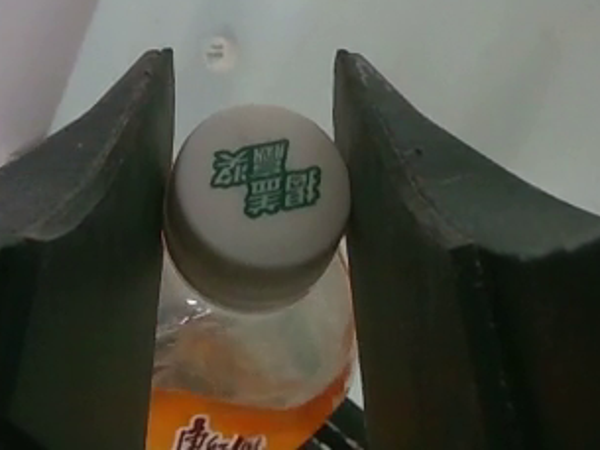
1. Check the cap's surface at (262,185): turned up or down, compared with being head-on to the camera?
Up
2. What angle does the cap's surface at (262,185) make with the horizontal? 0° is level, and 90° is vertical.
48°
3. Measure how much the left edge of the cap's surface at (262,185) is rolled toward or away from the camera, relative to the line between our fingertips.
Toward by 2°
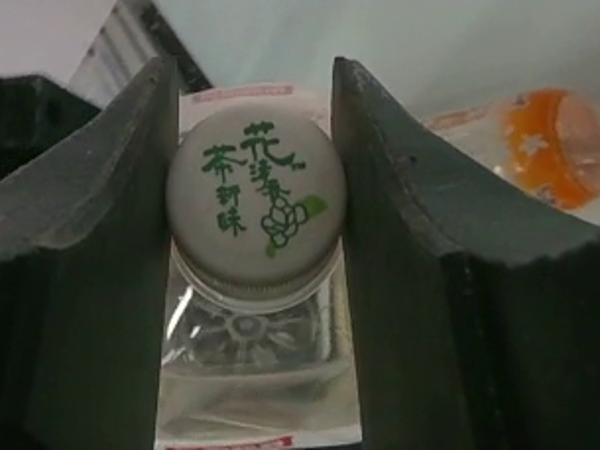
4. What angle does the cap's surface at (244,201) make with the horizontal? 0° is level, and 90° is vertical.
38°
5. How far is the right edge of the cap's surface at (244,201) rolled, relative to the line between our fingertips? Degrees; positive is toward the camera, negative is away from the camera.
9
